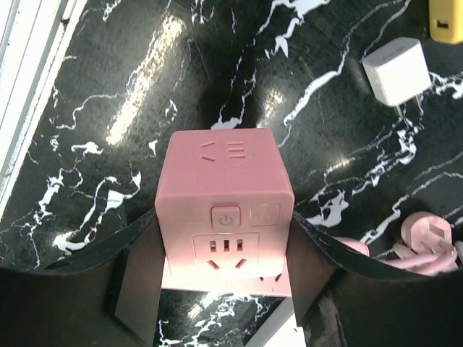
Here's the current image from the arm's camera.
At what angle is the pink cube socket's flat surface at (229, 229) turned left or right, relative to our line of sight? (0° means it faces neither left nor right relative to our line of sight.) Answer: 3° right
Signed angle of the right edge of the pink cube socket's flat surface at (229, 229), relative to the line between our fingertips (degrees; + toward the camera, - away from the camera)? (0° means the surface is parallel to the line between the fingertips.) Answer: -3
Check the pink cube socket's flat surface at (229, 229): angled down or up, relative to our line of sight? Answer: down
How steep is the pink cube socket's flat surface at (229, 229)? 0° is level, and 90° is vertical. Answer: 1°
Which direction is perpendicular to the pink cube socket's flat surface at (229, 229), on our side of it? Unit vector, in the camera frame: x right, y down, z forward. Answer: (0.05, 0.51, -0.86)
